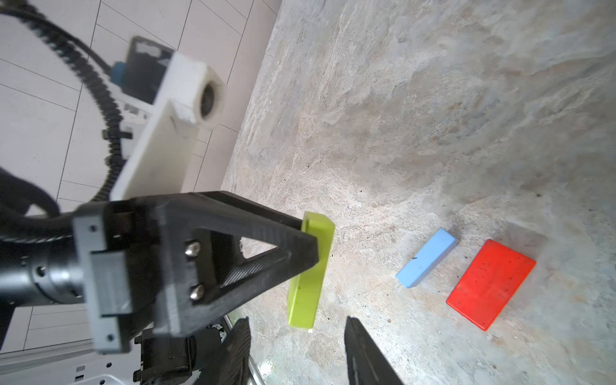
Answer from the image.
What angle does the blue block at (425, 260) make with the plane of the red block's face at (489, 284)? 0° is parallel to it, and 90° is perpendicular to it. 0 degrees
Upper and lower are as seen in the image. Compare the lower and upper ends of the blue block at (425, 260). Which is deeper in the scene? Lower
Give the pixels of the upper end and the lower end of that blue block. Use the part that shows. (449, 234) and (402, 284)
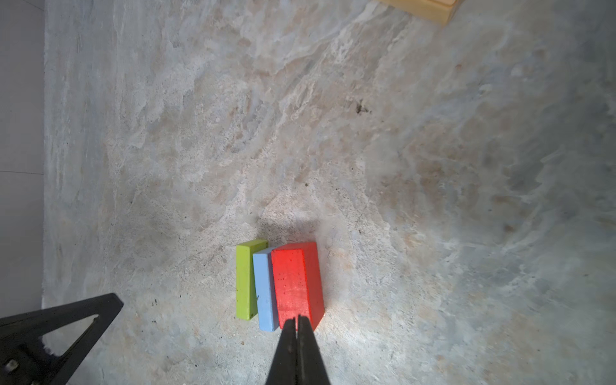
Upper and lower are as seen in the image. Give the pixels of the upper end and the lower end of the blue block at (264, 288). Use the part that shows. (260, 249) and (269, 332)
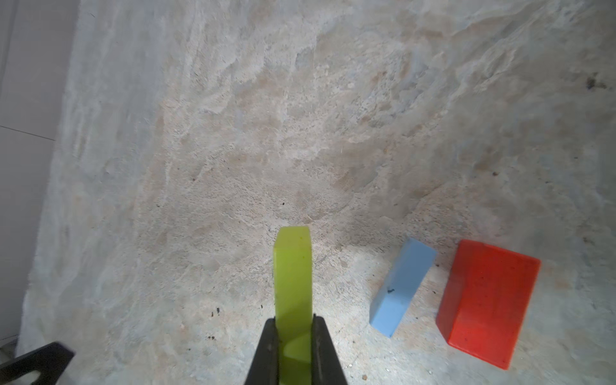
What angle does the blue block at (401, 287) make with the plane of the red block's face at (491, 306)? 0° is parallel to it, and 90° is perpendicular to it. 3 degrees
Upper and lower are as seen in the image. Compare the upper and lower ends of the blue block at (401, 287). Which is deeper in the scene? Lower
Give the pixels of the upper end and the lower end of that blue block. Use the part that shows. (426, 245) and (376, 329)
